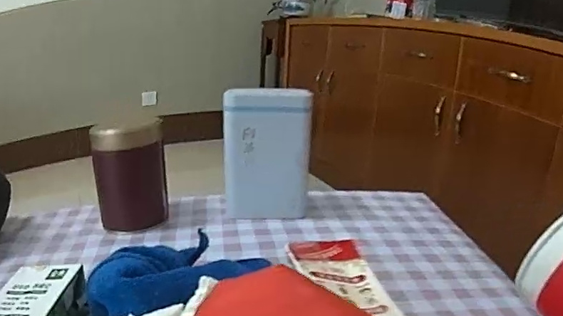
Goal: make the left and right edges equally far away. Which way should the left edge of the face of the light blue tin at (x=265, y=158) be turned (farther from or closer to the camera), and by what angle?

0°

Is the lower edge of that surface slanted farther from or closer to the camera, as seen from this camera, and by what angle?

13° farther

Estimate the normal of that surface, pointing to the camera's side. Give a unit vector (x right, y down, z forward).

x=0.03, y=0.23, z=-0.97

